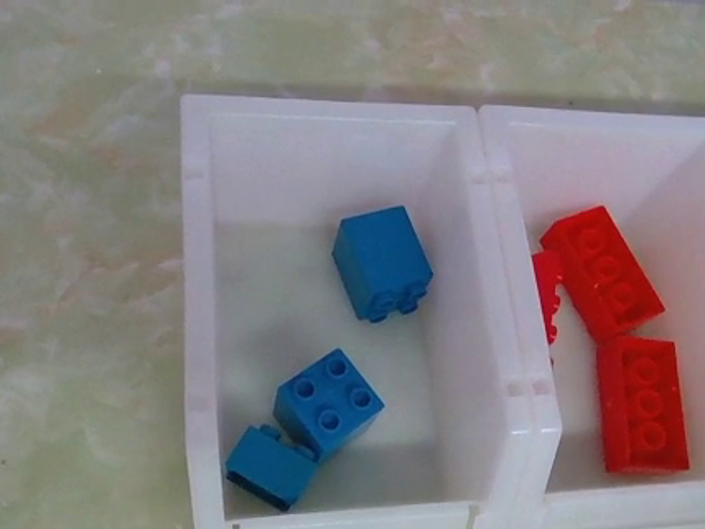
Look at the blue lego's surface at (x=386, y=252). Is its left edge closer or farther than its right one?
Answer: closer
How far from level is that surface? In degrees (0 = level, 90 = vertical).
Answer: 1°
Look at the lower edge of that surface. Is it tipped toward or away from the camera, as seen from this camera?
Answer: toward the camera
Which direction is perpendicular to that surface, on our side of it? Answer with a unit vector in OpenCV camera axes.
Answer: (0.14, -0.47, -0.87)
